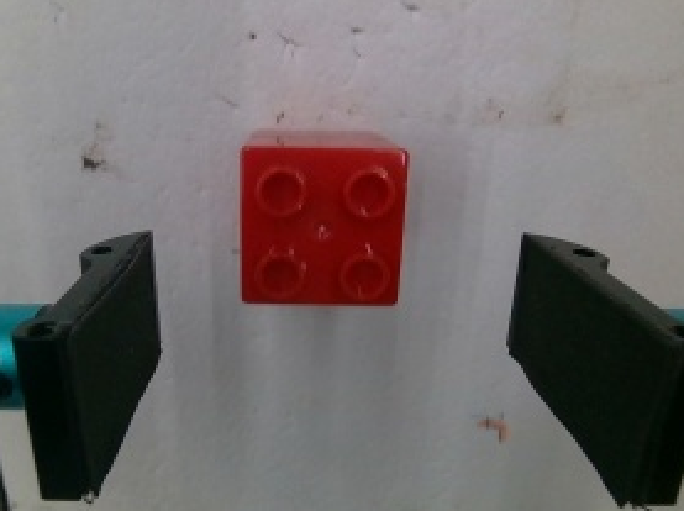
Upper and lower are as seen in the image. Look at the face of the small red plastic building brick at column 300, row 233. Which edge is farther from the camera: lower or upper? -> Lower
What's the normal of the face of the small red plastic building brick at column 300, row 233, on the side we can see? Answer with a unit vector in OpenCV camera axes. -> [0.07, 0.28, -0.96]
